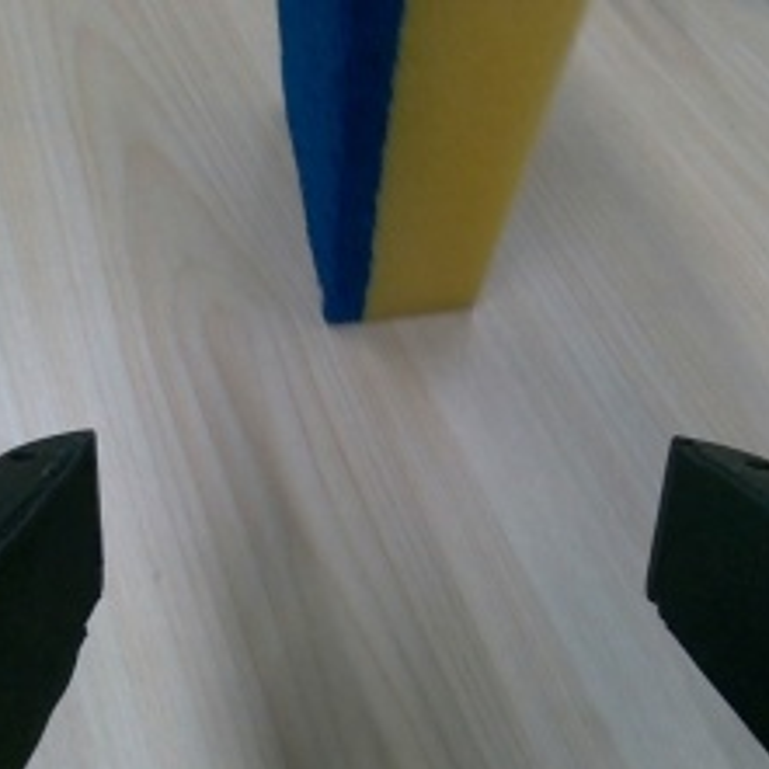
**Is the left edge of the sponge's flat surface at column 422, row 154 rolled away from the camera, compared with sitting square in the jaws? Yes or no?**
no

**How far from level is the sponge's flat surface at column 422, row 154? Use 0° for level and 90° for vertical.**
88°

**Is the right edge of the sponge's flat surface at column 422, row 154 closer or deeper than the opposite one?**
deeper

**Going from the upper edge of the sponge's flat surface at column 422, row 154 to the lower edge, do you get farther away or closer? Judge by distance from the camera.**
farther away

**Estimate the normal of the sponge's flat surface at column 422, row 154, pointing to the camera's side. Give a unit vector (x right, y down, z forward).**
x=0.18, y=0.90, z=-0.40

